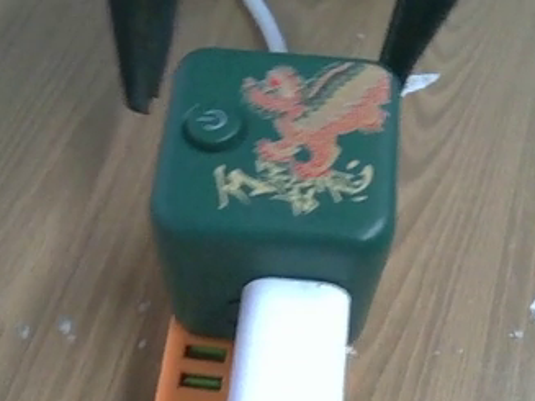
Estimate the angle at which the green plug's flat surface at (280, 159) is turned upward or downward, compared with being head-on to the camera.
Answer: upward by 41°
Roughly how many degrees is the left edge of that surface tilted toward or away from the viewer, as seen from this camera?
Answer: toward the viewer by 2°
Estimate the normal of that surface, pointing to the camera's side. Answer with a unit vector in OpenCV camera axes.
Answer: (0.01, -0.61, -0.79)
